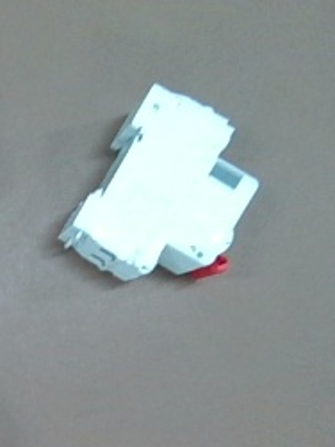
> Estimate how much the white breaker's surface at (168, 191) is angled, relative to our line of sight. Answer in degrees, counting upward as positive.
14
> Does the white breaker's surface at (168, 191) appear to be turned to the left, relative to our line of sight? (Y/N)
N
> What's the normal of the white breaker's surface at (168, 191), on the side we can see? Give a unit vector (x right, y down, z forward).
[0.33, -0.18, -0.93]
